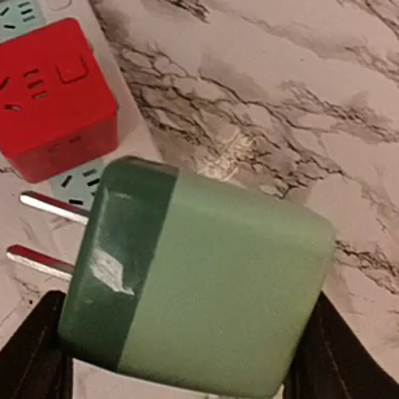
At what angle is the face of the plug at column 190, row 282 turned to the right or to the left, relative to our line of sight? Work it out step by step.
Normal (right, down, forward): [0.07, 0.11, -0.99]
Result: Right by 3 deg
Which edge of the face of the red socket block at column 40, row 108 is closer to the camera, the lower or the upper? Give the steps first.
Normal (right, down, forward): [0.15, -0.16, -0.97]
Result: Lower
